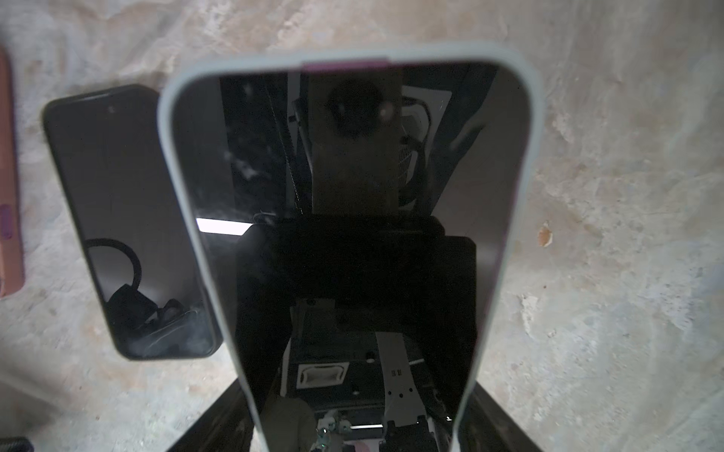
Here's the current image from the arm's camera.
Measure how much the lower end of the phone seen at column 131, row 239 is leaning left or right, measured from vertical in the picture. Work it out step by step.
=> Ends: lower column 170, row 373; upper column 83, row 79
Result: 16 degrees right
